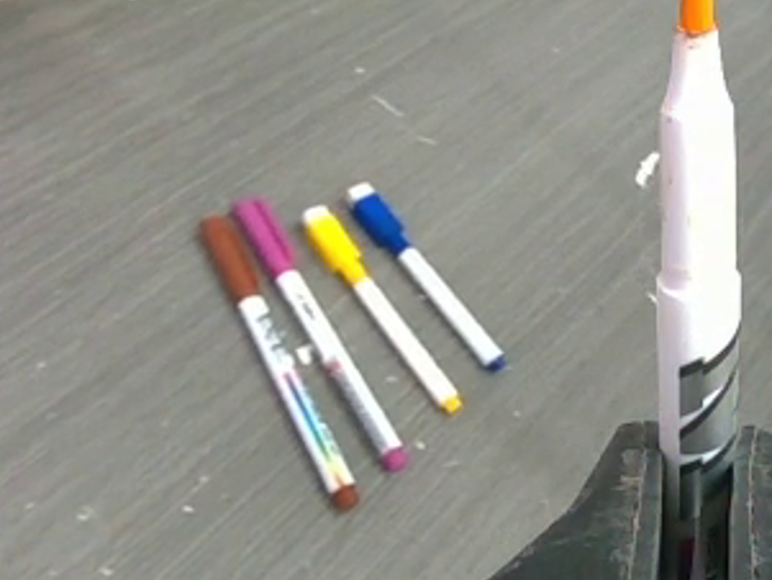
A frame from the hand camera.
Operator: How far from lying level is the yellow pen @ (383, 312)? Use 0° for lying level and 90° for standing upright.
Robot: 2°
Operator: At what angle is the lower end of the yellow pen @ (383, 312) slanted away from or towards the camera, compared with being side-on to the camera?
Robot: towards the camera by 16°
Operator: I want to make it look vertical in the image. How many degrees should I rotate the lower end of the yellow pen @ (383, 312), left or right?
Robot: turn it left by 36°
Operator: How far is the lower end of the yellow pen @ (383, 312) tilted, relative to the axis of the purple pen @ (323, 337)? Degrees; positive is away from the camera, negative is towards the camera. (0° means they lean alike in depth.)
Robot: 4
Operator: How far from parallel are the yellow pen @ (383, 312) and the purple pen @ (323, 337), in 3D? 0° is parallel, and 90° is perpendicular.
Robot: 6°
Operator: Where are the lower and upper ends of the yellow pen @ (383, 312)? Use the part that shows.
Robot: (454, 412) and (308, 209)
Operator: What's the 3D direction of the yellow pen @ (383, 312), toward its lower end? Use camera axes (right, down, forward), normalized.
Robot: [0.55, 0.79, -0.28]
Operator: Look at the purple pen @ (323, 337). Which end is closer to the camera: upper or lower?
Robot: the lower end
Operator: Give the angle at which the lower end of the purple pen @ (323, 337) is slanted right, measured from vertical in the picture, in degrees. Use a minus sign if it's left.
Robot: 30
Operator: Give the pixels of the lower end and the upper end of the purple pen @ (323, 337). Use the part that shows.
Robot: (400, 468) and (243, 199)
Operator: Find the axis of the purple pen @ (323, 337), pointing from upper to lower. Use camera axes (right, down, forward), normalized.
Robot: [0.47, 0.81, -0.36]
